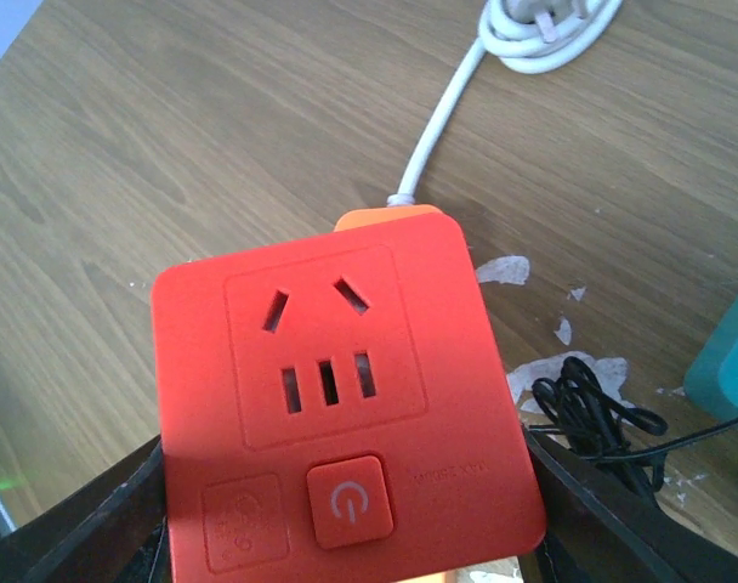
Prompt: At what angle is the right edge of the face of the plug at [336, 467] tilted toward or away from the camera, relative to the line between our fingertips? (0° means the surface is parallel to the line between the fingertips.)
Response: toward the camera by 3 degrees

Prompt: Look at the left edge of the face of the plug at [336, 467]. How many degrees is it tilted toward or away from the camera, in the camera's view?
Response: away from the camera by 5 degrees

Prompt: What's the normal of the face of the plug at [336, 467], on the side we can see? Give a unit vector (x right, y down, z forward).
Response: x=-0.02, y=-0.29, z=-0.96

